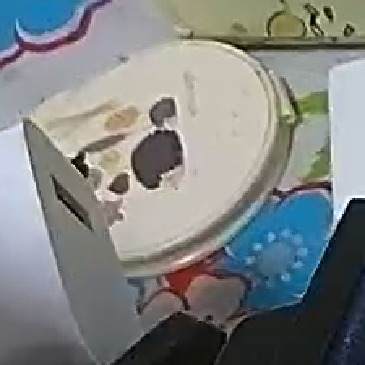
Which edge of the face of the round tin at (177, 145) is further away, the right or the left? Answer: left
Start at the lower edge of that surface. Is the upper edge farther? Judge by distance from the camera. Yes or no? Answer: yes
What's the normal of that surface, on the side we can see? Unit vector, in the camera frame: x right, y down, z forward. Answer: (-0.39, -0.59, -0.71)
